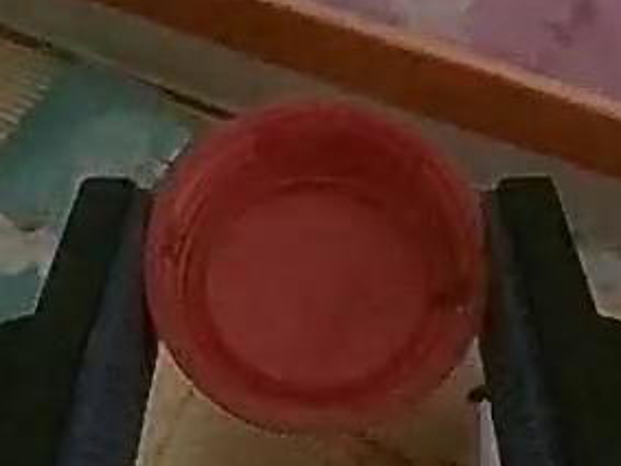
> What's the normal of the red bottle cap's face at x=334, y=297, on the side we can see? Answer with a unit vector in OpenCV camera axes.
(-0.15, -0.17, -0.97)
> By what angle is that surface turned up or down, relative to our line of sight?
up by 7 degrees
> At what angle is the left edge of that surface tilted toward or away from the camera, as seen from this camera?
away from the camera by 8 degrees
